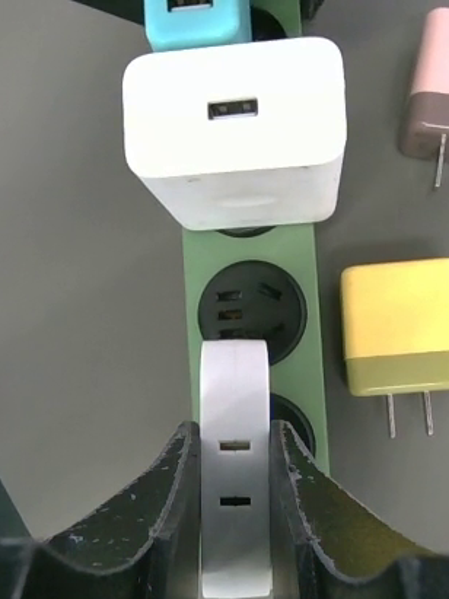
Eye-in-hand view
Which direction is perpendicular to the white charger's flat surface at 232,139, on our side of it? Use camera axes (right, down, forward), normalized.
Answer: [-0.14, -0.04, -0.99]
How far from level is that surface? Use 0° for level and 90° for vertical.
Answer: 4 degrees
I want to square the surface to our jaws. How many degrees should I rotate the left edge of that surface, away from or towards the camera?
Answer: turn it towards the camera by 6 degrees
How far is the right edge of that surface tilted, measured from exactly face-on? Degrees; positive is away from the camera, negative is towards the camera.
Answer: -8
